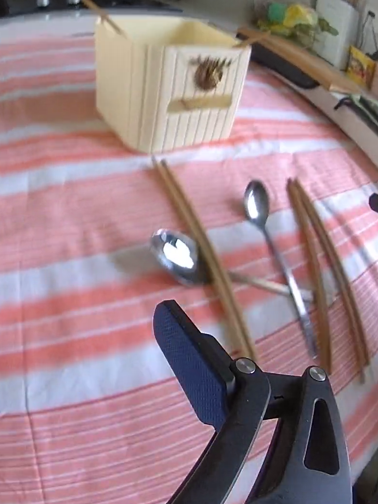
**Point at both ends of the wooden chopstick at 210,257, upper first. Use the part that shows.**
153,155 and 252,365

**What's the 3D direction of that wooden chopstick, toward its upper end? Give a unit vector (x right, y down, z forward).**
x=-0.40, y=-0.82, z=0.41

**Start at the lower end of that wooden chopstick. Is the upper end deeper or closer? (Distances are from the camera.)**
deeper

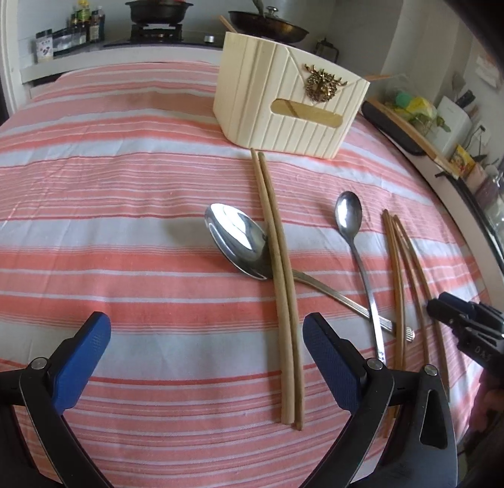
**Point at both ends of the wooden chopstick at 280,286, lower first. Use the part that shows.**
289,424 and 253,148

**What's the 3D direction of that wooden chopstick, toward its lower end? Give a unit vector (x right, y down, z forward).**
x=0.09, y=0.83, z=-0.54

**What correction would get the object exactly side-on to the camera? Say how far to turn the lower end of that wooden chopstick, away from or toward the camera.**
turn it away from the camera by 32°

